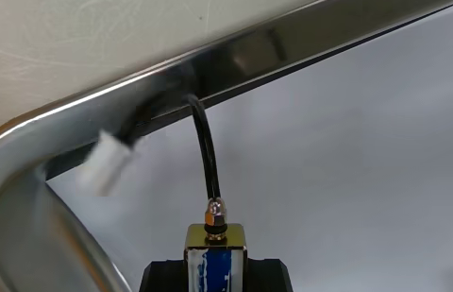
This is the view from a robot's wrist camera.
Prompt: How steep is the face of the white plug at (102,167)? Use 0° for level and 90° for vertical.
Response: 5 degrees

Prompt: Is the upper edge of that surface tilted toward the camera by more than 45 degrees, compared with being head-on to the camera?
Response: no

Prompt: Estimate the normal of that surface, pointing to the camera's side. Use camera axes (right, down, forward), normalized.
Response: x=0.16, y=0.45, z=-0.88

